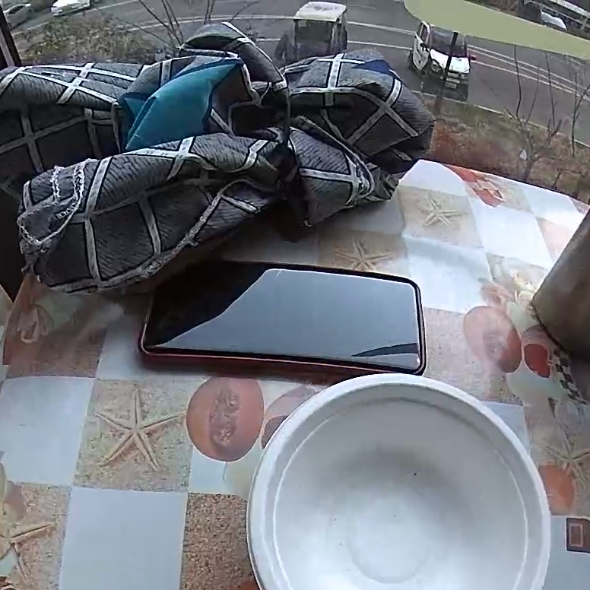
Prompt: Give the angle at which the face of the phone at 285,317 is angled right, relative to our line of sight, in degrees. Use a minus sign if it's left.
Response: 2

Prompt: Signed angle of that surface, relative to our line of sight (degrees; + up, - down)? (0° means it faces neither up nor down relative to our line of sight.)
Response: 37

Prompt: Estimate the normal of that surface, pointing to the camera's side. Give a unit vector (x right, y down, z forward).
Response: (0.05, -0.64, -0.77)

